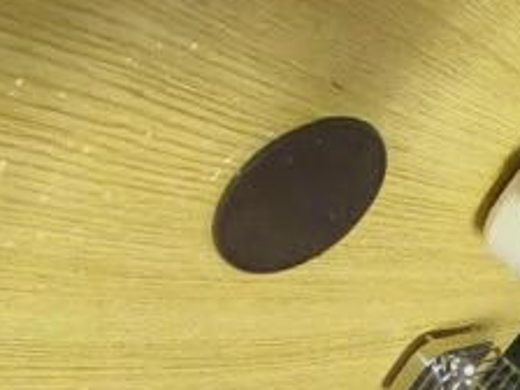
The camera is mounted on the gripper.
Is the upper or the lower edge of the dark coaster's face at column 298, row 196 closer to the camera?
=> Upper
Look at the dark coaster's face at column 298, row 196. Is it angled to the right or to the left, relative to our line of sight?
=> Right
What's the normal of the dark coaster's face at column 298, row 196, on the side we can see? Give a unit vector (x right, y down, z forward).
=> (0.54, 0.60, -0.59)
